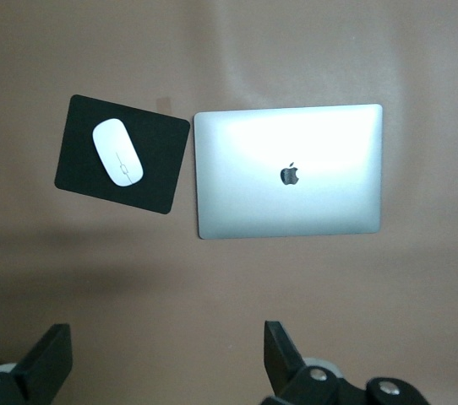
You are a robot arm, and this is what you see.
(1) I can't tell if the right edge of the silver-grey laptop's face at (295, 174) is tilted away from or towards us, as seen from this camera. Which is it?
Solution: away from us
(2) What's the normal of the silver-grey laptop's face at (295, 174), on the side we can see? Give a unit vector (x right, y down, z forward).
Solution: x=0.08, y=0.10, z=-0.99
